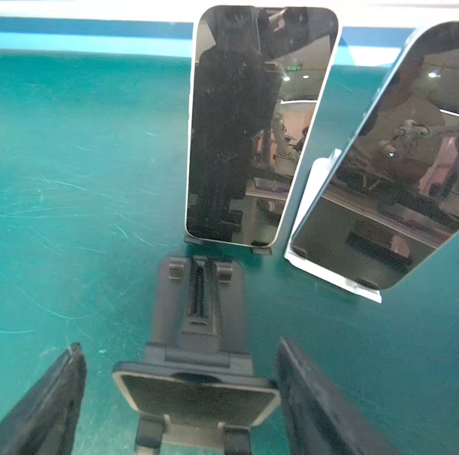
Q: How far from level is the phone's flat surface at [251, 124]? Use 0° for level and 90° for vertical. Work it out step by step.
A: Normal (right, down, forward): [0.00, 0.64, -0.77]
Up: [0.13, -0.42, -0.90]
Result: 65 degrees
